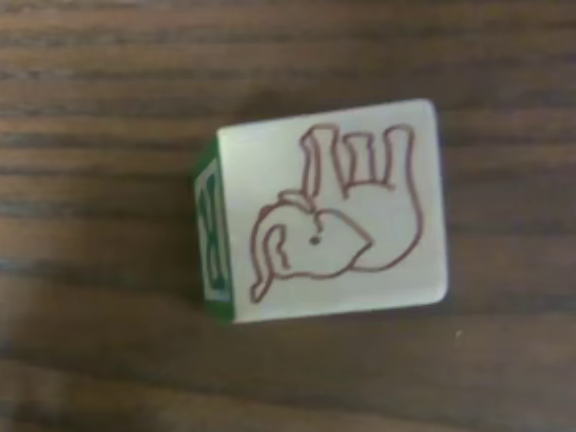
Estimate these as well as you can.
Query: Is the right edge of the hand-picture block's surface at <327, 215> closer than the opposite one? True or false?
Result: false
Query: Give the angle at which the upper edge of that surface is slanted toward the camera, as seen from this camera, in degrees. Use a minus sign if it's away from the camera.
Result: -7
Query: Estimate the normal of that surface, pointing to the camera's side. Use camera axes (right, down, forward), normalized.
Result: x=0.24, y=-0.12, z=-0.96
